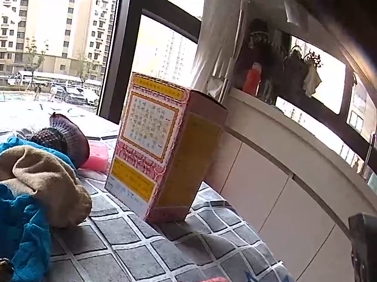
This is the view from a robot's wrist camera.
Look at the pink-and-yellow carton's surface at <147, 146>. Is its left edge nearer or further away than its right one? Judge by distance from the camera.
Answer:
further away
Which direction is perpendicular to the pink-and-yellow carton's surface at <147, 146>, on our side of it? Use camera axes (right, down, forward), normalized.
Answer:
(-0.54, -0.10, -0.84)
